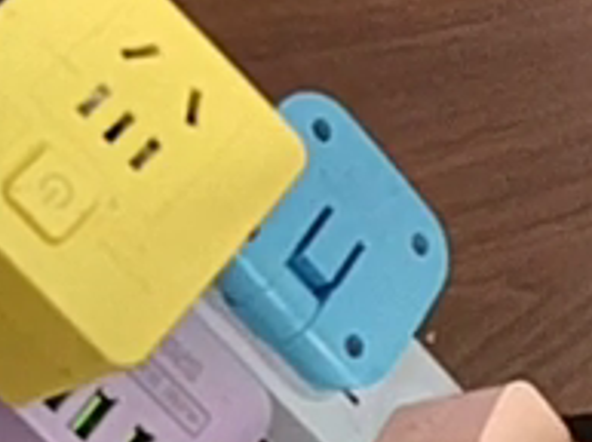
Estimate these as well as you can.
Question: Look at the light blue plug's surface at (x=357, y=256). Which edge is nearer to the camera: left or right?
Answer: The left edge.

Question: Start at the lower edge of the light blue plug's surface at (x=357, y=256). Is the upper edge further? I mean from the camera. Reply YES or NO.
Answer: YES

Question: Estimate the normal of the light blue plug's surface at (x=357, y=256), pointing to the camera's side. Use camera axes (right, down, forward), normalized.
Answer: (0.56, -0.22, -0.80)

